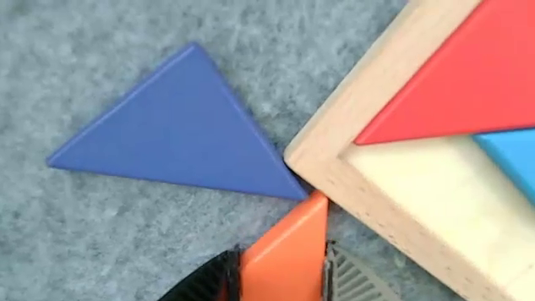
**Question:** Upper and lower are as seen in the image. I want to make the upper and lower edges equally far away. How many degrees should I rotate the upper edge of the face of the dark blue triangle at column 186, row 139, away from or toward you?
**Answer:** turn it 18° away from me

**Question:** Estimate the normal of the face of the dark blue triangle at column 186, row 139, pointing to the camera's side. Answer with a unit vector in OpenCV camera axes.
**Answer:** (0.07, 0.34, -0.94)

